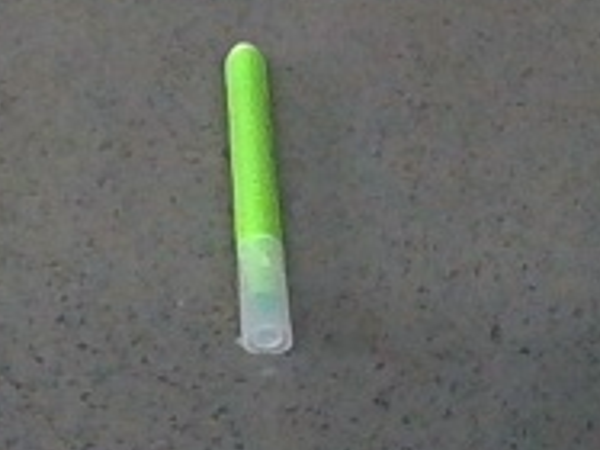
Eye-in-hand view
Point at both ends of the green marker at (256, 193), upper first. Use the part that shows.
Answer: (243, 43) and (269, 352)
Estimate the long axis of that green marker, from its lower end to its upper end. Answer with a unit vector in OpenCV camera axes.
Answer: x=-0.08, y=-0.75, z=0.66
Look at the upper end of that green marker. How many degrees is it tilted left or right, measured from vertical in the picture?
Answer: left by 5°
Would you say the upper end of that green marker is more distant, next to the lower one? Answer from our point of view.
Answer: yes
